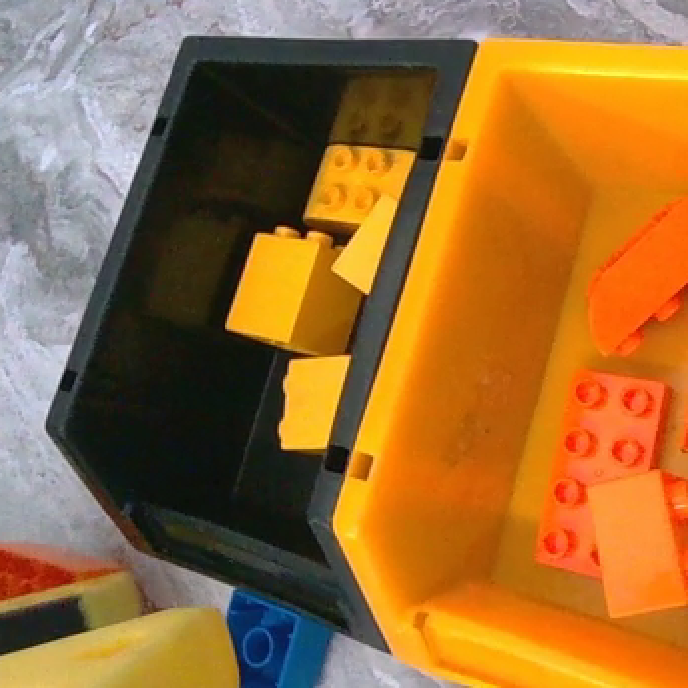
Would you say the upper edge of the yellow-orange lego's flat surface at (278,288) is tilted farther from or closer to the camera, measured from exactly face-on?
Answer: farther from the camera
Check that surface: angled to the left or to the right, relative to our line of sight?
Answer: to the left
